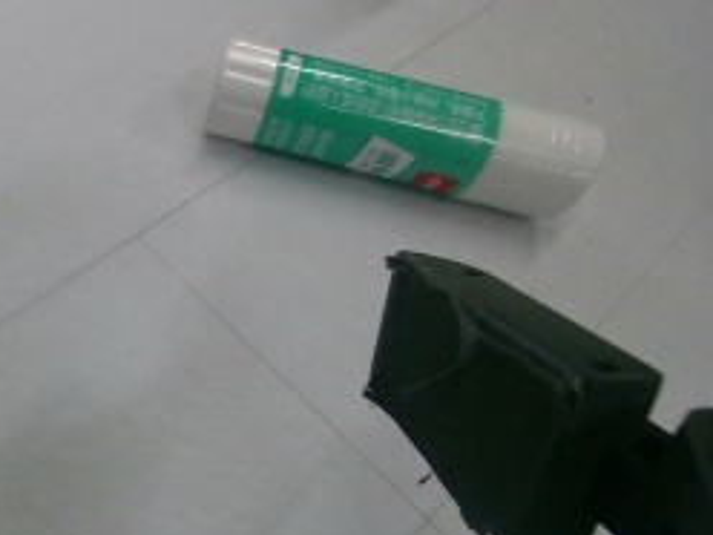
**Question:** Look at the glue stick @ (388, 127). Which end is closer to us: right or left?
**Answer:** The left end.

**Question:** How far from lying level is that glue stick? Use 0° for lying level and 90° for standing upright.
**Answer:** 1°.

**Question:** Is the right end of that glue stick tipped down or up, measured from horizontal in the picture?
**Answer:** Down.

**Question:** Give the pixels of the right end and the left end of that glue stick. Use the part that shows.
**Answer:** (592, 177) and (216, 85)

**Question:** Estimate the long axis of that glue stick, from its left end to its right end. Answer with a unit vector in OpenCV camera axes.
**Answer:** x=0.93, y=0.28, z=0.24

